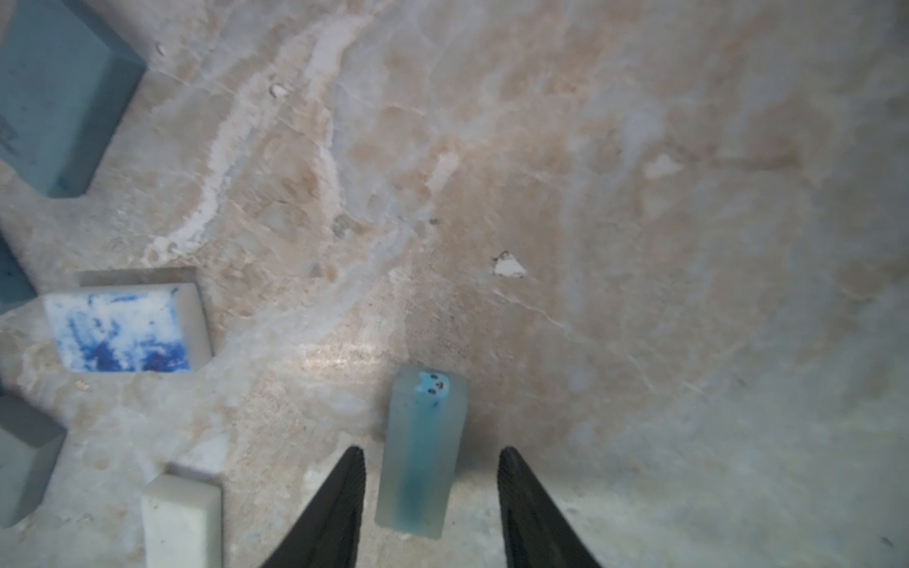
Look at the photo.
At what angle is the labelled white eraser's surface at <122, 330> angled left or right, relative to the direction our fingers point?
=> left by 6 deg
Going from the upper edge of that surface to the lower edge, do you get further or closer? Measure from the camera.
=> further
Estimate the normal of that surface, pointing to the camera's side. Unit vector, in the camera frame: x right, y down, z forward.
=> (-0.05, 0.24, -0.97)
